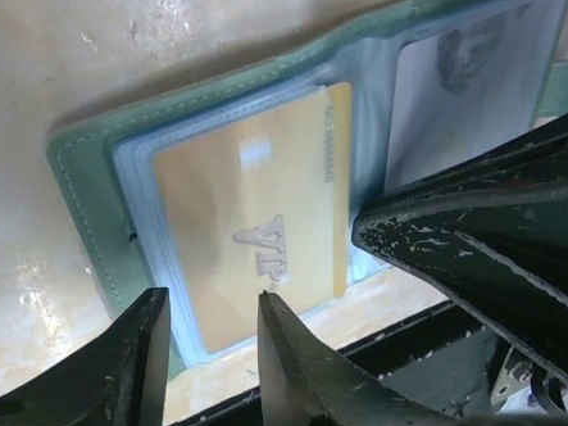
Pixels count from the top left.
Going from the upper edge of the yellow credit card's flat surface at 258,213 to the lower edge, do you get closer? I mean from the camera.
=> no
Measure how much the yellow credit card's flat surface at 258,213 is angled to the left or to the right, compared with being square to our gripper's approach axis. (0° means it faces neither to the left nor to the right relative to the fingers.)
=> 23° right
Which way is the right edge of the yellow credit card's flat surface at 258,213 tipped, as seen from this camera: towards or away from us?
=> away
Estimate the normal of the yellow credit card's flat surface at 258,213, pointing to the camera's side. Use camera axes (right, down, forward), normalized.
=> (0.48, 0.56, -0.68)
